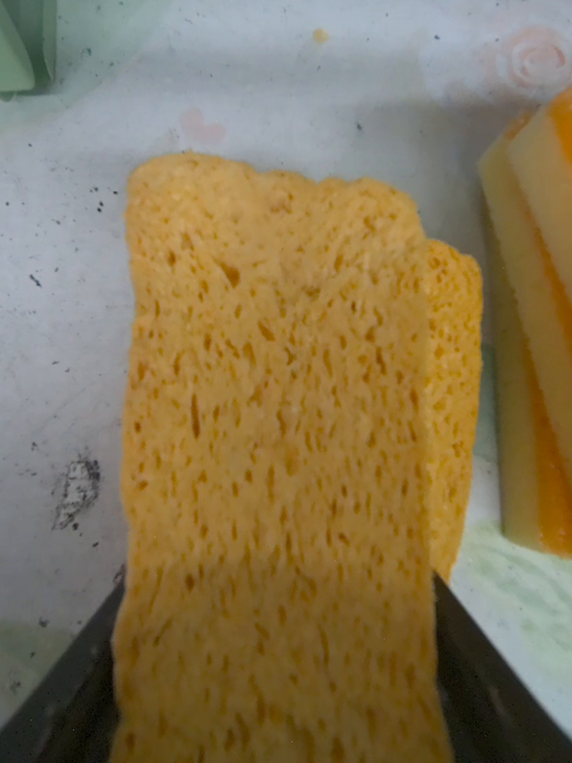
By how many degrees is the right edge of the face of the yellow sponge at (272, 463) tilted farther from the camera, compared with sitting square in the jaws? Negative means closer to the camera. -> 2
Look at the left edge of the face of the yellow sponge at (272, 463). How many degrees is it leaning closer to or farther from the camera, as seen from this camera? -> closer by 1 degree
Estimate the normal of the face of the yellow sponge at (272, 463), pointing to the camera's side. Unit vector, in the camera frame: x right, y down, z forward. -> (0.05, -0.19, -0.98)
